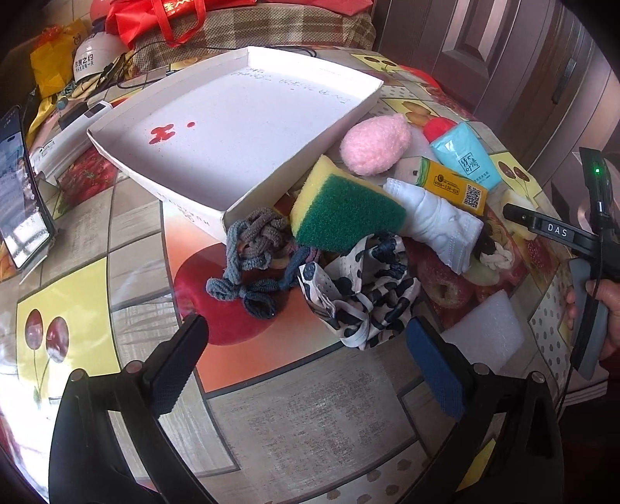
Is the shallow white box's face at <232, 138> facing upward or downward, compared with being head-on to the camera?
upward
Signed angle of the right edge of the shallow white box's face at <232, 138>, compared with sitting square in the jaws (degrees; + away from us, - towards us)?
6
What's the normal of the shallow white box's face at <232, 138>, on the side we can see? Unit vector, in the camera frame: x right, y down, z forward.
[0.13, -0.46, -0.88]
